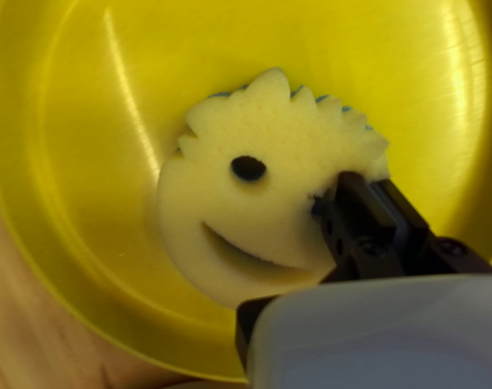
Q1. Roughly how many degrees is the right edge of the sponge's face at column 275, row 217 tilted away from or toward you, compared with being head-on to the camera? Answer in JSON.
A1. {"direction": "toward", "degrees": 4}

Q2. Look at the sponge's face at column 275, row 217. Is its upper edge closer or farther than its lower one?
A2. Closer

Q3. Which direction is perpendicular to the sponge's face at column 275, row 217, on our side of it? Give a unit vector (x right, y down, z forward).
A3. (-0.14, 0.30, -0.94)

